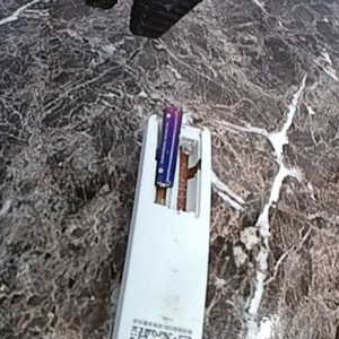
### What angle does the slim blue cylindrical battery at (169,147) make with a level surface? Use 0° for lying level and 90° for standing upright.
13°.

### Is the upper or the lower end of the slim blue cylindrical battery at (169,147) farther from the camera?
Upper.

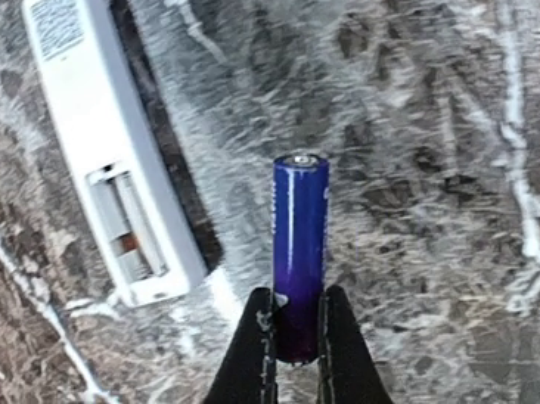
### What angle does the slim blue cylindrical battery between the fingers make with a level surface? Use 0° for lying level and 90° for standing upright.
7°.

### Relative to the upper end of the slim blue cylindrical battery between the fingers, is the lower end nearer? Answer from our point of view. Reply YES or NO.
NO

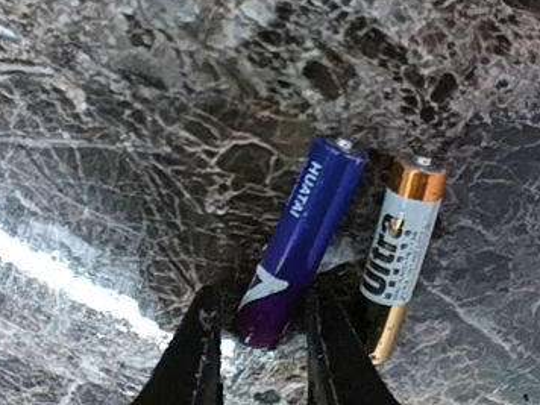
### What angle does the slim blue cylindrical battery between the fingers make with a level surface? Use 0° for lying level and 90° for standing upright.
1°.

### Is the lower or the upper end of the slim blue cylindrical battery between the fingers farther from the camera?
Lower.

